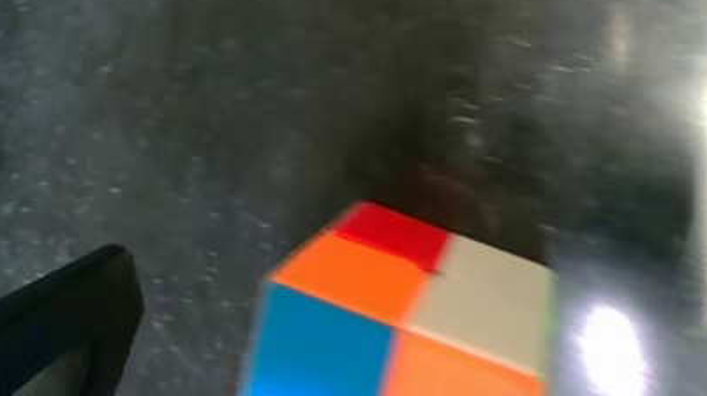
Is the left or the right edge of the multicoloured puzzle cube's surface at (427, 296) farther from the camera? The right edge
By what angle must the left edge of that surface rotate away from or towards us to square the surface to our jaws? Turn it 13 deg away from us
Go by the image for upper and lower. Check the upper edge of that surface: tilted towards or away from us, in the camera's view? Away from us
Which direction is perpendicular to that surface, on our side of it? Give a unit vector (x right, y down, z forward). [0.21, -0.90, -0.38]
